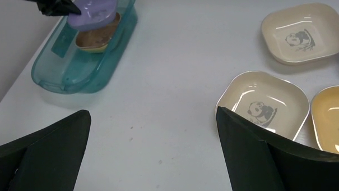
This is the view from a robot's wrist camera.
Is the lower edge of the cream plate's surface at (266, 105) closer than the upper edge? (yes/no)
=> Yes.
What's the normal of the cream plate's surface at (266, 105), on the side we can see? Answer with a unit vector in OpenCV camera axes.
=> x=-0.32, y=-0.44, z=-0.84
